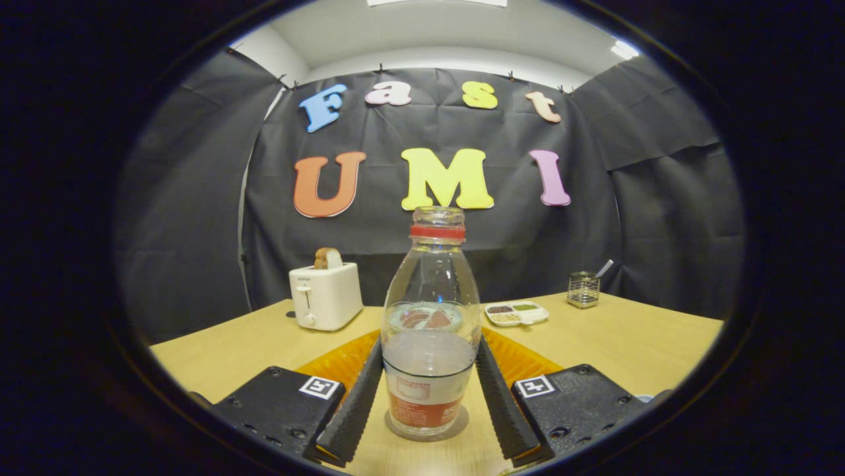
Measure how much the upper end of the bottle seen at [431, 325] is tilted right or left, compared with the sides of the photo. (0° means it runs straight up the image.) Right by 5°.
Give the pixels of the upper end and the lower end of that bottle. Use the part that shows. [439, 206] and [421, 439]
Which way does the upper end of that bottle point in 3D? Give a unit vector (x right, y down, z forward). (0.06, -0.98, 0.16)
